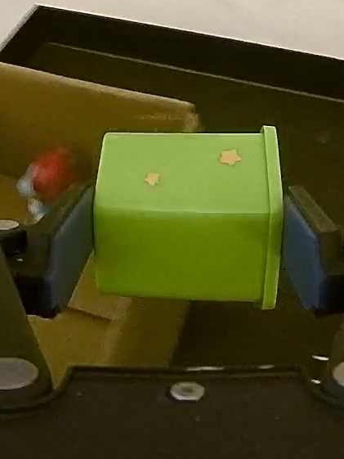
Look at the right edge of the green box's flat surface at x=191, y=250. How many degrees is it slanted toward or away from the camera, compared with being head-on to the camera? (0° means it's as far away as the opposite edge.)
8° toward.
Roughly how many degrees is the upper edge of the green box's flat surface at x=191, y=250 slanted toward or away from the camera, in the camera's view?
31° toward.
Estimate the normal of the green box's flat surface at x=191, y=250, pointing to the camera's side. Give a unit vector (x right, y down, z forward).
x=-0.14, y=0.48, z=-0.87
